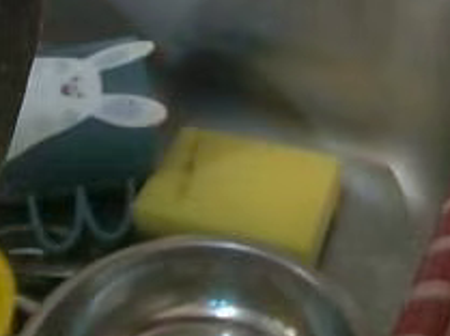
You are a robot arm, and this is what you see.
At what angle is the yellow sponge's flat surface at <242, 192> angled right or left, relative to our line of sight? left by 2°
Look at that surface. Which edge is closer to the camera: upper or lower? lower
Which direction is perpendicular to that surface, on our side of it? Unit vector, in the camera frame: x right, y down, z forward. (-0.04, -0.66, -0.75)
